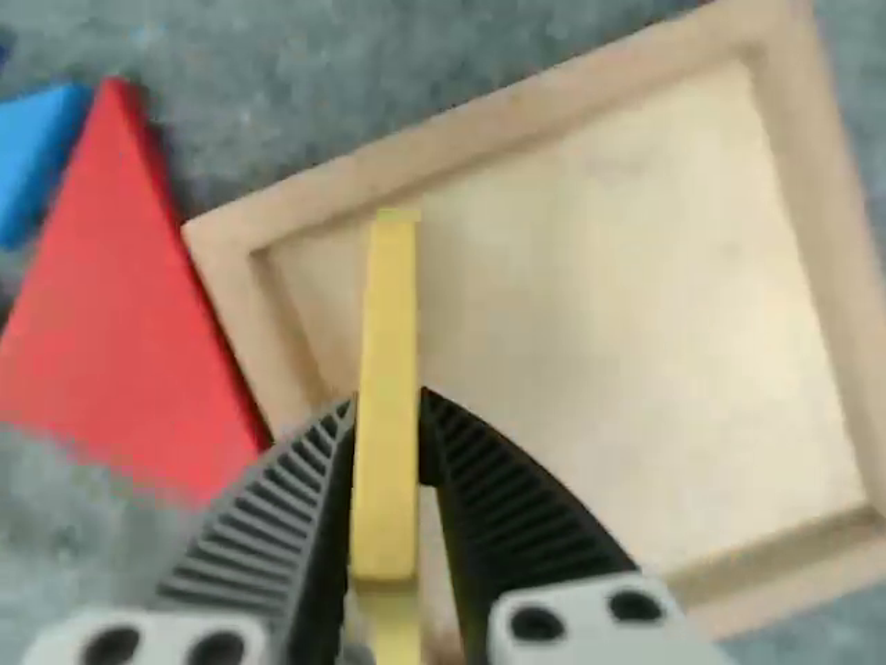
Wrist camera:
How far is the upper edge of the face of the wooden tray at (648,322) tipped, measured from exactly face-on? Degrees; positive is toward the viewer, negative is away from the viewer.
7
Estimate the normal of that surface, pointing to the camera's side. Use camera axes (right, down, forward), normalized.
(0.04, 0.13, -0.99)
